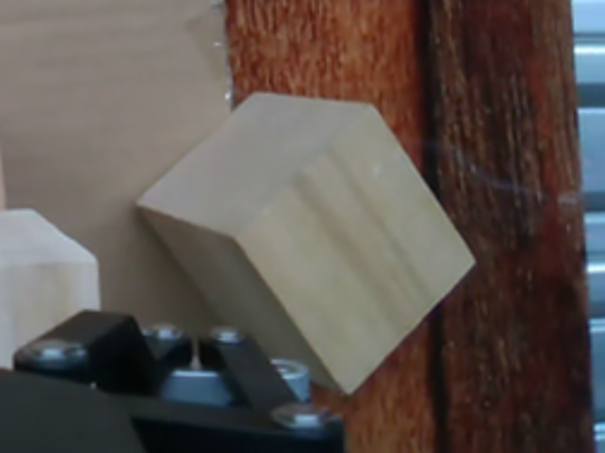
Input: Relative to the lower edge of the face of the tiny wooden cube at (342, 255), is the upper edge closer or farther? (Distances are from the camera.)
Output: closer
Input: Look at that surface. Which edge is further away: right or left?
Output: the right edge
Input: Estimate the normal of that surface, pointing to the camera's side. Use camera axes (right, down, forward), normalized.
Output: [0.56, 0.16, -0.82]
